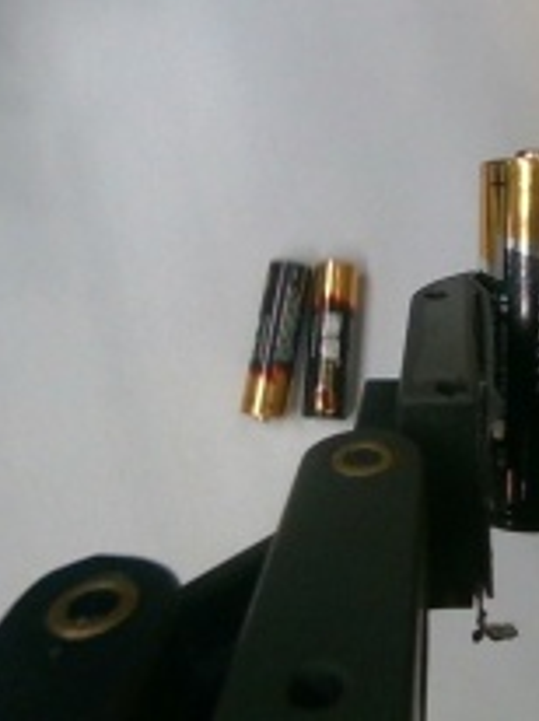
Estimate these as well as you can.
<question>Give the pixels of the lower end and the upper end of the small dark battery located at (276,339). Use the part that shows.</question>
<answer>(263,419) and (290,261)</answer>
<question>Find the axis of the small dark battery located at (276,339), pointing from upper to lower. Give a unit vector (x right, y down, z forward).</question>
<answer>(-0.16, 0.98, -0.12)</answer>
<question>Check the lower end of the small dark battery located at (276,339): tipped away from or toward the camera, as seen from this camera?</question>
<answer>toward the camera</answer>
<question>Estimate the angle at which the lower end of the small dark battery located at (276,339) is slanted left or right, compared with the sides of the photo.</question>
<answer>10 degrees left</answer>
